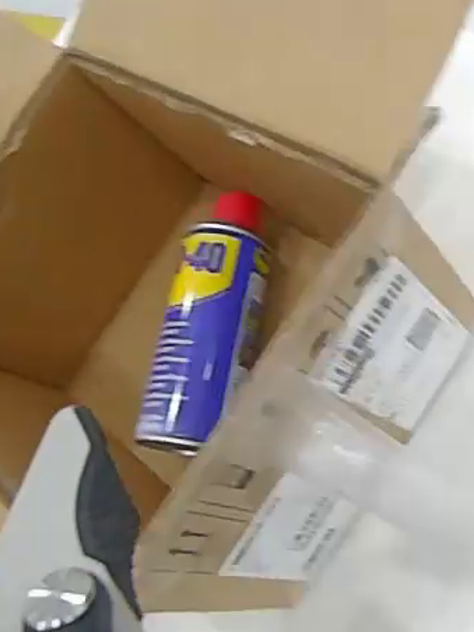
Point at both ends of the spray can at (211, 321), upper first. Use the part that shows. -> (245, 192) and (177, 451)
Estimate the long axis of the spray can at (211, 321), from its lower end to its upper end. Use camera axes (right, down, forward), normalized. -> [0.23, -0.93, 0.30]
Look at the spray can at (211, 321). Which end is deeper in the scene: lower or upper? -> Upper.
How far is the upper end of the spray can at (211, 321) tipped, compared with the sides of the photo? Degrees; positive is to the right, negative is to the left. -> 15
